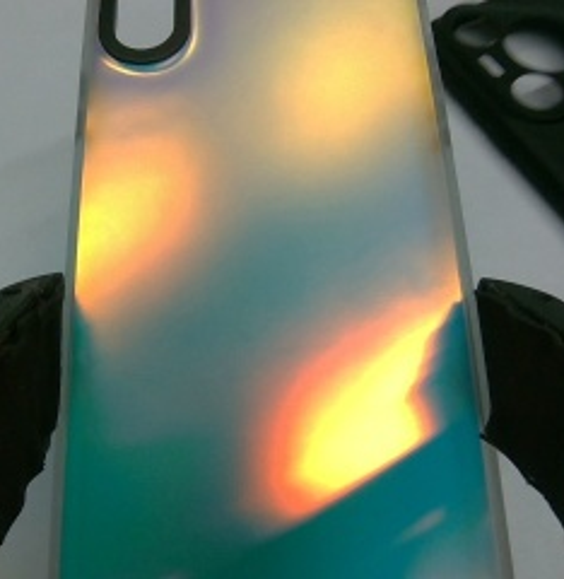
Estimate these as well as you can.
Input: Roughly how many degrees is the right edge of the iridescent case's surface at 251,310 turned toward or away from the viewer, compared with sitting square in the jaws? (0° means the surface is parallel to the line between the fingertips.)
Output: 0 degrees.
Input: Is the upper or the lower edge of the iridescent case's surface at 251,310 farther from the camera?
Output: Upper.
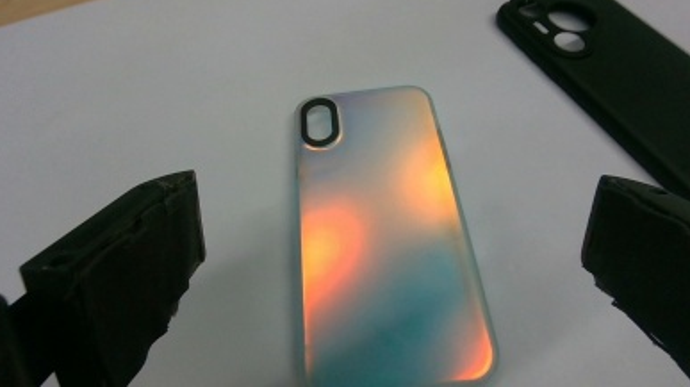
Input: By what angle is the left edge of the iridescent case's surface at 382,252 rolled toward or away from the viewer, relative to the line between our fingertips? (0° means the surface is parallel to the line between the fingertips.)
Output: 1 degree away.
